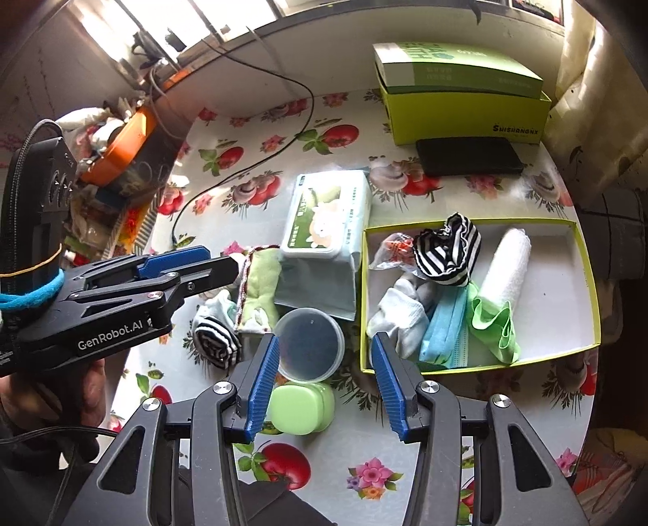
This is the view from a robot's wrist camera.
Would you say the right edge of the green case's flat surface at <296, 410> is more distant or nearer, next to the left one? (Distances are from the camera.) Nearer.
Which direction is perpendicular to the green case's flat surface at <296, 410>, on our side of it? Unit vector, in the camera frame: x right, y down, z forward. [-0.28, -0.38, -0.88]
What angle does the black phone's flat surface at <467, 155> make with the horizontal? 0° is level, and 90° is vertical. 1°.
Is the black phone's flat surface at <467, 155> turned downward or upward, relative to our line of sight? Up.
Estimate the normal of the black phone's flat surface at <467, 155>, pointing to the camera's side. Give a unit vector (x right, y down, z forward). [-0.33, -0.37, -0.87]
